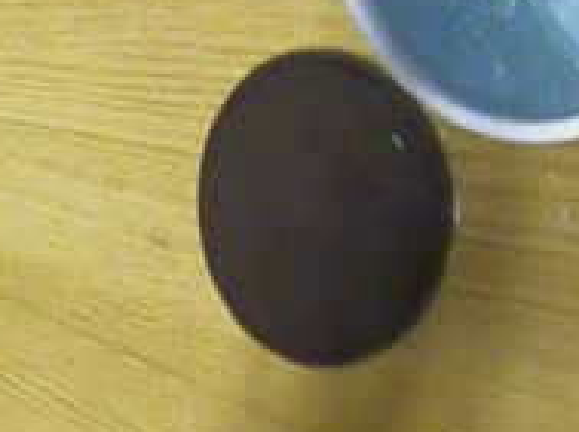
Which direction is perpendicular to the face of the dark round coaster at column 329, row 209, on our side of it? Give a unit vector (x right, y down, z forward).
[-0.57, 0.11, -0.82]
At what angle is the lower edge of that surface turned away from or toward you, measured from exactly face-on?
8 degrees away from me.
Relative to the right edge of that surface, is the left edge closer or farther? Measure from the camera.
Farther.
